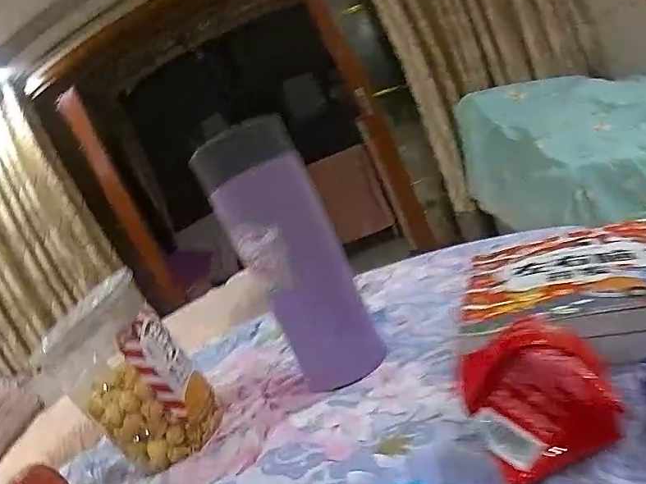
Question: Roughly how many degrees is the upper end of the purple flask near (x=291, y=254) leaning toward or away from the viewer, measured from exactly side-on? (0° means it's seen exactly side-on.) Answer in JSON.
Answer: {"direction": "toward", "degrees": 5}

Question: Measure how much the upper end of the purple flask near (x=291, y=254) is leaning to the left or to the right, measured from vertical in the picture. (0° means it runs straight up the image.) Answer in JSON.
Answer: {"direction": "left", "degrees": 25}

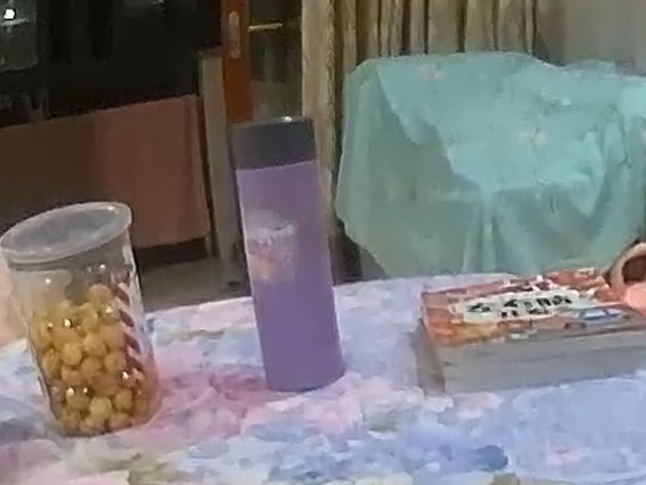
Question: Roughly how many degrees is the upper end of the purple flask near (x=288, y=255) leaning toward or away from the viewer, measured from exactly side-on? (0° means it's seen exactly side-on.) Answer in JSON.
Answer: {"direction": "toward", "degrees": 9}

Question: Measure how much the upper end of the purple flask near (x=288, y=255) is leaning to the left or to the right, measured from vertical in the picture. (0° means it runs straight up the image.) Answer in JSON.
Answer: {"direction": "left", "degrees": 7}

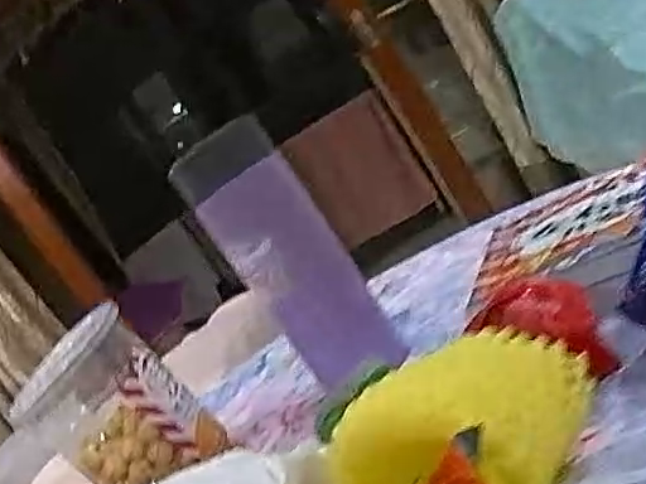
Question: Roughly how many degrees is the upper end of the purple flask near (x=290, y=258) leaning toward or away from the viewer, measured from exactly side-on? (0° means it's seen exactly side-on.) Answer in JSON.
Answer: {"direction": "toward", "degrees": 4}

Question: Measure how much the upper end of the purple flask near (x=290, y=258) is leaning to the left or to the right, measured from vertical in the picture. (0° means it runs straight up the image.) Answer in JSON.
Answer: {"direction": "left", "degrees": 34}

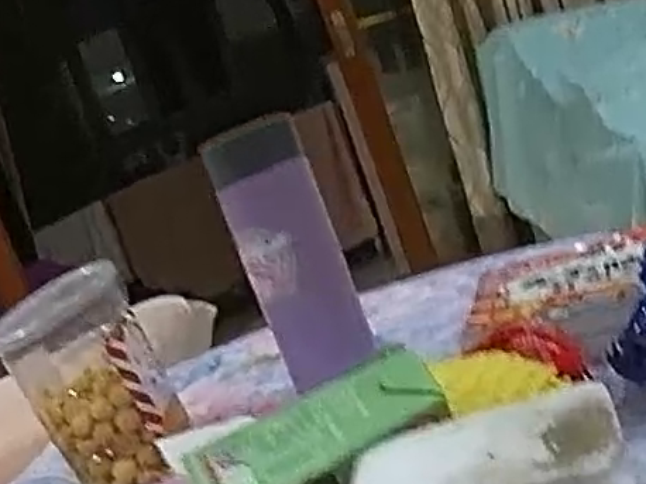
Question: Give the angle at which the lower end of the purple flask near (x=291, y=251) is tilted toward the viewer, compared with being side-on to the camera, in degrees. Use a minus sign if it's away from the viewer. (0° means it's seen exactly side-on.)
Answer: -5

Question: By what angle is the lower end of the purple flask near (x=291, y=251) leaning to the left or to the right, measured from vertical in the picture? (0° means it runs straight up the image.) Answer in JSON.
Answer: {"direction": "right", "degrees": 22}

